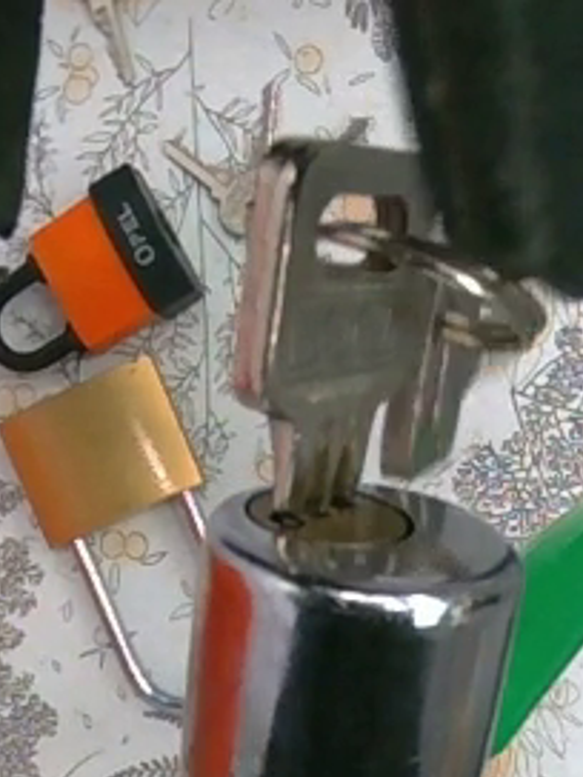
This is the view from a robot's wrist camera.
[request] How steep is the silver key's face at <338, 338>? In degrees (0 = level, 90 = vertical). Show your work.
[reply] Normal (right, down, forward): (0.48, 0.21, -0.85)
Up: (-0.13, -0.15, -0.98)
Result: 42 degrees
